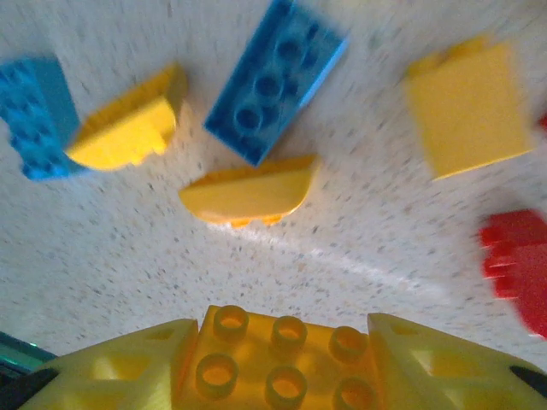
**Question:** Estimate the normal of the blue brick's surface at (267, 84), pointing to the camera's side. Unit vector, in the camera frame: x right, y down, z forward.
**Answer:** [-0.31, 0.33, -0.89]

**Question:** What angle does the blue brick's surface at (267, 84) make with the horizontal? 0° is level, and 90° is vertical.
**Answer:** 2 deg

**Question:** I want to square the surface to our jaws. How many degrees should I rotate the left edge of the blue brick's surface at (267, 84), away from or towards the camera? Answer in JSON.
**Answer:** {"turn": "towards", "degrees": 17}

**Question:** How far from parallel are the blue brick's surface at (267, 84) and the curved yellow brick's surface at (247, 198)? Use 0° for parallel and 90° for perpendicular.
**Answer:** 2 deg

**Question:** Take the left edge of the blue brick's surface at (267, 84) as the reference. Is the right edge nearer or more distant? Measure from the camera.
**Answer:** Nearer

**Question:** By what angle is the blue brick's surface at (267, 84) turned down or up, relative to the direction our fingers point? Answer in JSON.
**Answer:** {"direction": "up", "degrees": 5}

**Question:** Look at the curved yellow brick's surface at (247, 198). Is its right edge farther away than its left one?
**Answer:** No

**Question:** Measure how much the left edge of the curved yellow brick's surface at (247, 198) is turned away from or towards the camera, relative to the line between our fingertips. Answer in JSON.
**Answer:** {"direction": "away", "degrees": 15}

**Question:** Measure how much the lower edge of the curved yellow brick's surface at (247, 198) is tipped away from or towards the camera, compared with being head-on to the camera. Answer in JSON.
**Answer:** {"direction": "away", "degrees": 20}

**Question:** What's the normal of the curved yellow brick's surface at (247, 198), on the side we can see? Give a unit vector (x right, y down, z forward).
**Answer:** [-0.27, 0.34, -0.90]

